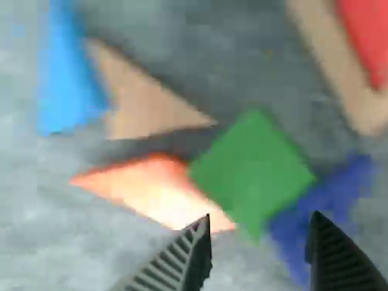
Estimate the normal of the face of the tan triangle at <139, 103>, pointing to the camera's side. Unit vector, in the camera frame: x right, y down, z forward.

x=-0.15, y=0.19, z=-0.97

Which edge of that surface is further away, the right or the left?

left

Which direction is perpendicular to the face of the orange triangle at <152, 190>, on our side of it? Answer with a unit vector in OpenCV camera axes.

x=-0.14, y=0.31, z=-0.94

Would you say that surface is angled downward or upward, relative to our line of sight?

down

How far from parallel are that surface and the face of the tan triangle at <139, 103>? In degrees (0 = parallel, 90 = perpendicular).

7 degrees

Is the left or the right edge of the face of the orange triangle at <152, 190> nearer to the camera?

right

